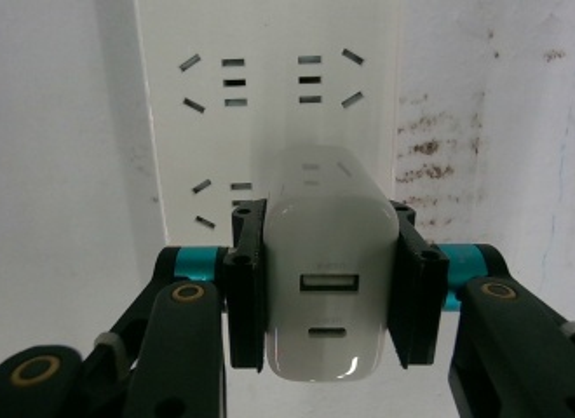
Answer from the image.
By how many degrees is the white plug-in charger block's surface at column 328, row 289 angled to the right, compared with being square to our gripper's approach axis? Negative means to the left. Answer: 1
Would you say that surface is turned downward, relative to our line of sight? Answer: yes
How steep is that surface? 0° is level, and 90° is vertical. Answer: 1°
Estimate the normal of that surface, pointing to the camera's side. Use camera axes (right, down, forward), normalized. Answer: [0.04, 0.31, -0.95]
